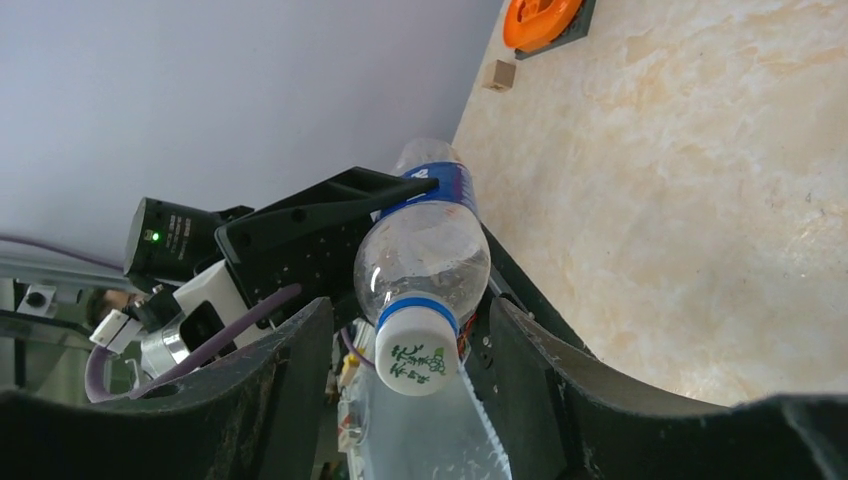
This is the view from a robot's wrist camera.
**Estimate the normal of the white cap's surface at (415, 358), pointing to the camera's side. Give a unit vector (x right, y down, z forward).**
(0.01, 0.31, -0.95)

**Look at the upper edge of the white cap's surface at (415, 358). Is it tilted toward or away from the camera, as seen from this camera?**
Toward.

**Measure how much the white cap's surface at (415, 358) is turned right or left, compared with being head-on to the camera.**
0°.

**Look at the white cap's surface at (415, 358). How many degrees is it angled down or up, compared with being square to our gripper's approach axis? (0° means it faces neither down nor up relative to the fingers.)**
Up by 31°.

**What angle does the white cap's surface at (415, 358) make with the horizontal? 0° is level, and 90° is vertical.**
73°.

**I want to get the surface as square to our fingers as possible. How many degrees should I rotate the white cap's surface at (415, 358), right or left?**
0°.

